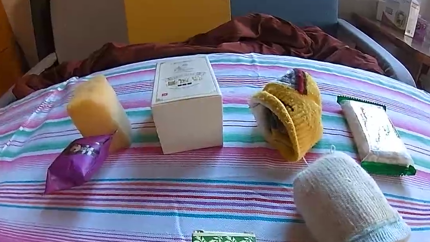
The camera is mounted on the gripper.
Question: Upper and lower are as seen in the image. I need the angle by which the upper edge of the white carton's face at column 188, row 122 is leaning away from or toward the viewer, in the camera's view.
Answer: 34° toward the viewer

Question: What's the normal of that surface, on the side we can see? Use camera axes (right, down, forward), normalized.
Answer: [0.14, 0.55, -0.82]

